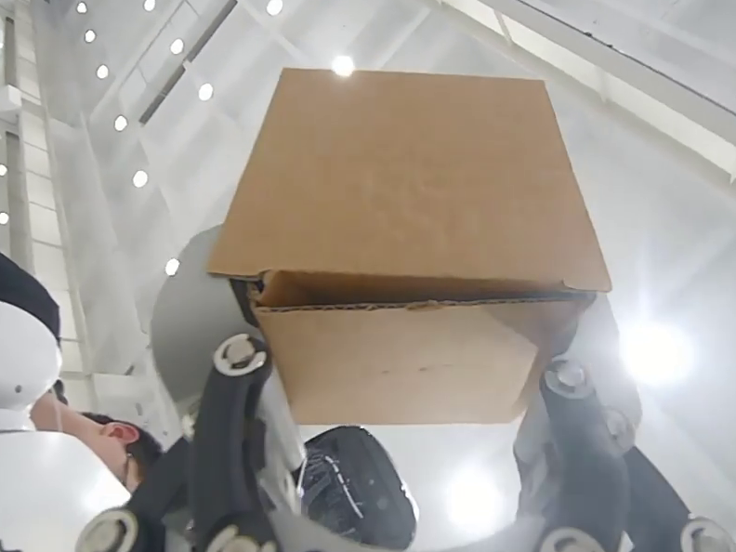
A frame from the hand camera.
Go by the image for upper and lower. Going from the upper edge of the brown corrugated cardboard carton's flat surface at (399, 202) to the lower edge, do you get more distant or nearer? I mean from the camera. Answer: Nearer
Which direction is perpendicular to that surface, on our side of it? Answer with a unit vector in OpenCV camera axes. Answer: (-0.03, -0.56, -0.83)
